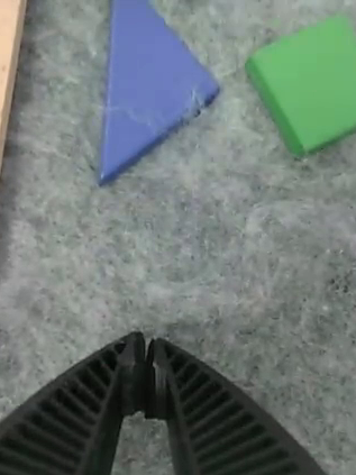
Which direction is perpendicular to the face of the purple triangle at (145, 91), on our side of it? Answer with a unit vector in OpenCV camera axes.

[0.19, -0.19, -0.96]

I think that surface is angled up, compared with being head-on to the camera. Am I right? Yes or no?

Yes.

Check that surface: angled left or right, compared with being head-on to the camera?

Right.

